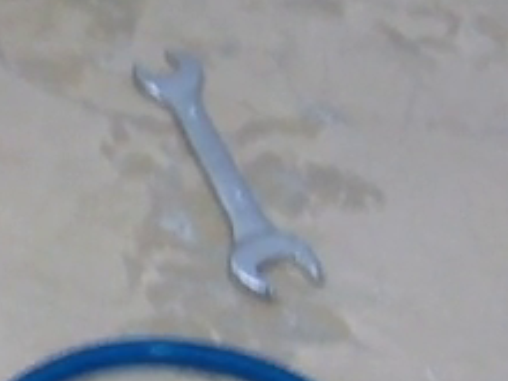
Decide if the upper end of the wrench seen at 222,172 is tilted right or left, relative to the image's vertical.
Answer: left
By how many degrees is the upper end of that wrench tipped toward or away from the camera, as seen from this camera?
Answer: away from the camera by 41 deg
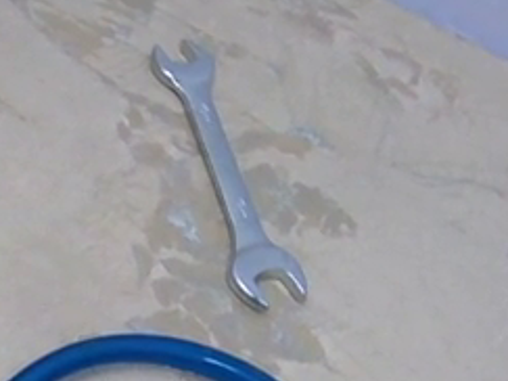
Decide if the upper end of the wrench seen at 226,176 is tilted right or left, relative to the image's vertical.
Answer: left
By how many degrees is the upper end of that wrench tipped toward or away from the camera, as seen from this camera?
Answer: away from the camera by 38 deg
